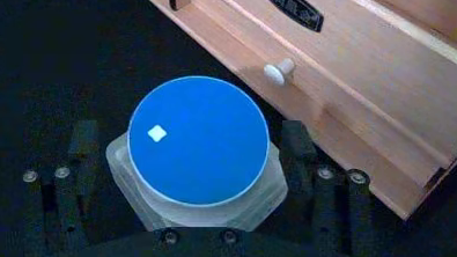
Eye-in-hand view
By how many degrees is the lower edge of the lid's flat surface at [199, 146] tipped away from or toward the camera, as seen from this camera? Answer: toward the camera by 27°
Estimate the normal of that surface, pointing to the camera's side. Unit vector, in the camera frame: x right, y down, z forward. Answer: [0.03, -0.49, -0.87]
